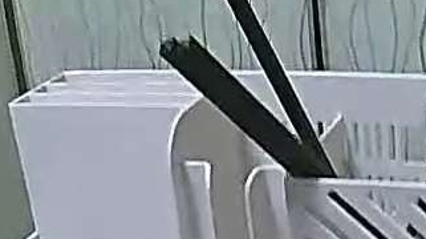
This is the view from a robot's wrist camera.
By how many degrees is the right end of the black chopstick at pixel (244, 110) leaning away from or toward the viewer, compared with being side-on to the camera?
32 degrees away

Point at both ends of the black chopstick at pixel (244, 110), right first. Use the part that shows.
(322, 185) and (167, 36)

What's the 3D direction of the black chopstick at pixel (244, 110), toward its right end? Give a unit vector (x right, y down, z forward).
[0.64, 0.59, 0.50]

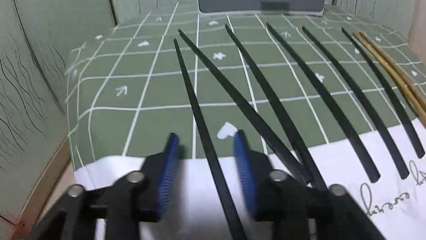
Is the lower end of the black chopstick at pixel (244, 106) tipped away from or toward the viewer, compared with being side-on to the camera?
Toward

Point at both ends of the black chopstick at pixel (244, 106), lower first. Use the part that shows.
(307, 184) and (178, 29)

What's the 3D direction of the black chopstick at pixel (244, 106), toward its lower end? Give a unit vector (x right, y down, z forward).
[0.42, 0.67, -0.61]

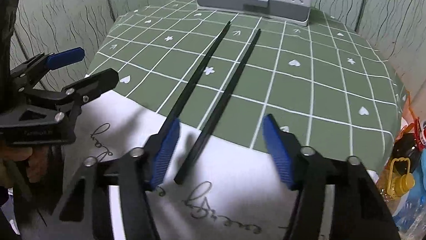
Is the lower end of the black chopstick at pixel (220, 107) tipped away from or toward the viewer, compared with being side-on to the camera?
Toward

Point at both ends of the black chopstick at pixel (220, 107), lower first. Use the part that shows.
(177, 184) and (260, 29)

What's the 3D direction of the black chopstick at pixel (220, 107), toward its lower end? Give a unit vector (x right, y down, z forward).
[-0.42, 0.78, -0.47]

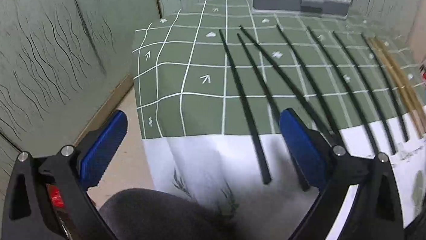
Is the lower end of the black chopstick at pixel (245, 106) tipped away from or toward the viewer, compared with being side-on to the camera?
Toward

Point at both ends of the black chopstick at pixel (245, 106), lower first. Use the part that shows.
(268, 184) and (219, 29)

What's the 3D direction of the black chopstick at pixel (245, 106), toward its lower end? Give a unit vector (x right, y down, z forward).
[0.14, 0.83, -0.53]

